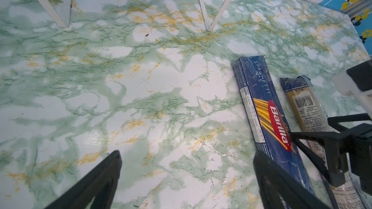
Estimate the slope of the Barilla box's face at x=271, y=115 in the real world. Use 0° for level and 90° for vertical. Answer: 1°.
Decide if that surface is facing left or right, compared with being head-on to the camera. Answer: Right.
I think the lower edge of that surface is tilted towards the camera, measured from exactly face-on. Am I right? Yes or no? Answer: Yes.
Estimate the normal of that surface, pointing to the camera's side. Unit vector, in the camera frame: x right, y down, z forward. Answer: x=0.27, y=-0.20, z=-0.94
